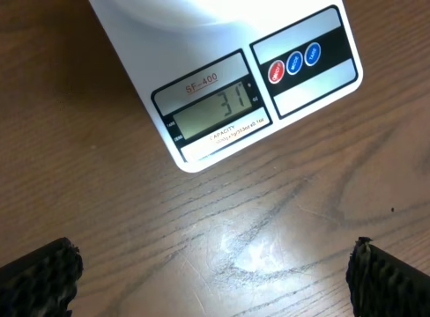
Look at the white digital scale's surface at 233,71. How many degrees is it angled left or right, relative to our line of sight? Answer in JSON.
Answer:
{"direction": "right", "degrees": 14}
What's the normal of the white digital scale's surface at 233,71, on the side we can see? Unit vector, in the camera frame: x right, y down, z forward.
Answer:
[0.17, 0.21, -0.96]
